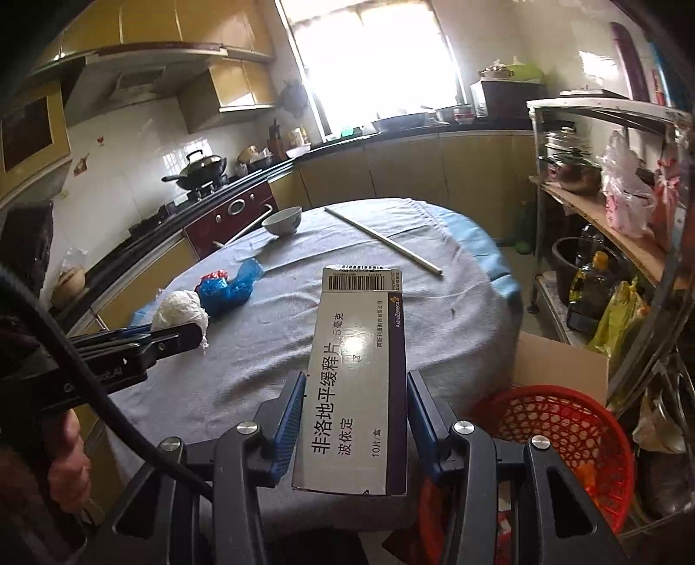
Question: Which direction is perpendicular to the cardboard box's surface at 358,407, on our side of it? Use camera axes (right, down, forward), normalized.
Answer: x=-0.04, y=-0.70, z=-0.71

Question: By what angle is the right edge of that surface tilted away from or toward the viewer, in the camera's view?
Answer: 0 degrees

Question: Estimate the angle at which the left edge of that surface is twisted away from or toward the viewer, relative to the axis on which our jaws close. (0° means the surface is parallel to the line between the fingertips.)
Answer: 2 degrees away

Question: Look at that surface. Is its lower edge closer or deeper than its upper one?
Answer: closer

